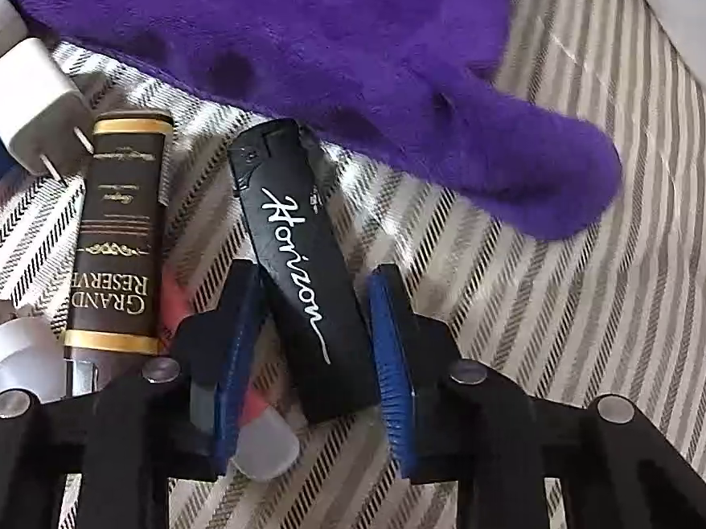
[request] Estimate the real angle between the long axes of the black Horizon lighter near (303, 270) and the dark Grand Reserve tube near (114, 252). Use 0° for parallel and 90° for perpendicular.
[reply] 14 deg
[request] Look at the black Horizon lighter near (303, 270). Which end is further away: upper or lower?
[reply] upper
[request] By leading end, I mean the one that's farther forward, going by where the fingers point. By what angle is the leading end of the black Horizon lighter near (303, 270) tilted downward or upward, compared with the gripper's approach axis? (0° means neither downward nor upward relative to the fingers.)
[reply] 49 deg up
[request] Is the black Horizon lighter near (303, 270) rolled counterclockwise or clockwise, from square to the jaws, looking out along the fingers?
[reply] CCW
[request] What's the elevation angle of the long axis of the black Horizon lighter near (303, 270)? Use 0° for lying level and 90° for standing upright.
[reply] 1 deg
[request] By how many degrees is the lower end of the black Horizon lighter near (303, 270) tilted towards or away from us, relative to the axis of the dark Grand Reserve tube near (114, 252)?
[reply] 2 deg away
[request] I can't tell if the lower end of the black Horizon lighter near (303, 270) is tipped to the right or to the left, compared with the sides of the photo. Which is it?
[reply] right
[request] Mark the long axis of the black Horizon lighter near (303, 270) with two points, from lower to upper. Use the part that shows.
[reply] (346, 415) and (262, 123)
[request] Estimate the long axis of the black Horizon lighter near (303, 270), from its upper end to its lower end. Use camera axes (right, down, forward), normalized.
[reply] x=0.30, y=0.93, z=-0.19
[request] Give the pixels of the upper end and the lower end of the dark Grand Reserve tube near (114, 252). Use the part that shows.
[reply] (135, 106) and (105, 399)
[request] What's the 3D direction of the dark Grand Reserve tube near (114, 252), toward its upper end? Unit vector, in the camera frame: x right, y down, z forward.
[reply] x=-0.06, y=-0.96, z=0.26
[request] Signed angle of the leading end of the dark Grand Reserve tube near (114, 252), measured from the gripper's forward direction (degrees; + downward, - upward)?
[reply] -47
